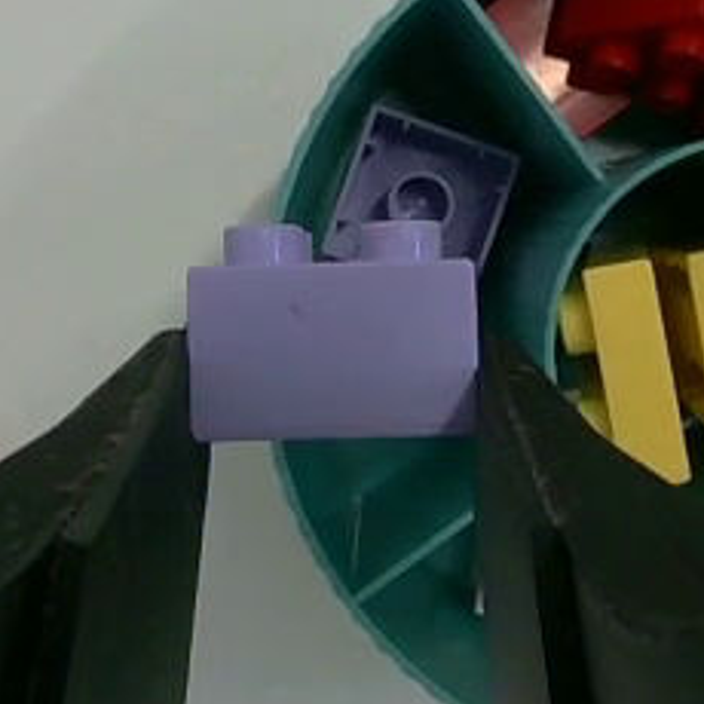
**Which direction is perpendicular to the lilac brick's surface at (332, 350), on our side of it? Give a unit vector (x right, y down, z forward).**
[-0.04, 0.09, -0.99]

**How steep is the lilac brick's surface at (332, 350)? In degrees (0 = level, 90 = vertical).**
1°

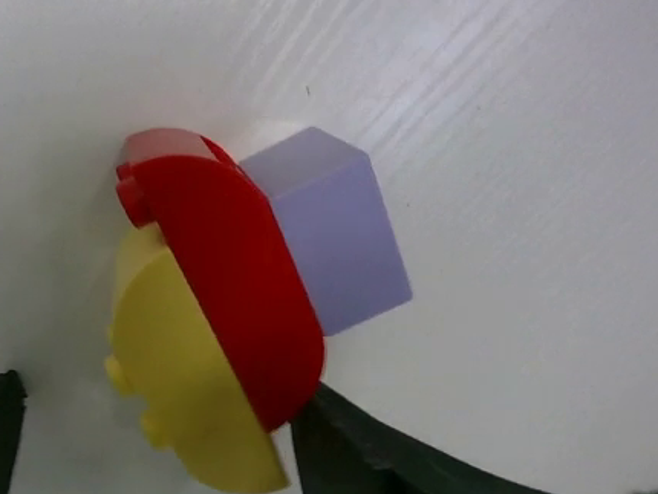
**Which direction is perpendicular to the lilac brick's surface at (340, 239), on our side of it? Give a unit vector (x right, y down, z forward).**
[0.32, 0.31, -0.89]

